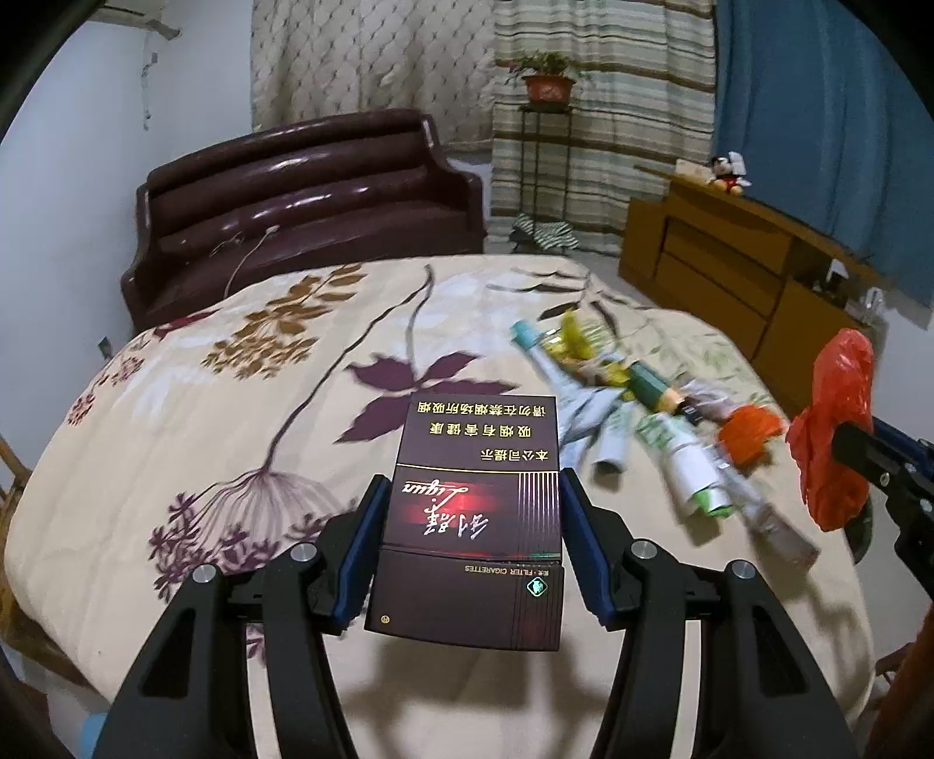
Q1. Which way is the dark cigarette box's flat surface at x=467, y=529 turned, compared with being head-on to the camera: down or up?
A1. Up

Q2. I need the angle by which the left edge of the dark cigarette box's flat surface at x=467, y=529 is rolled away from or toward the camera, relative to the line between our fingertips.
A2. 3 deg away

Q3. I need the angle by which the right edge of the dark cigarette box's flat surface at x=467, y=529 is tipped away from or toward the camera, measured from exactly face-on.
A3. 2 deg toward

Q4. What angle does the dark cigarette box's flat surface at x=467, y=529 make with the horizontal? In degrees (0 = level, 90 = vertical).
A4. 8 deg

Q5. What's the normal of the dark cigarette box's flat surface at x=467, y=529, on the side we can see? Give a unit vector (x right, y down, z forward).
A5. (-0.04, -0.67, -0.74)

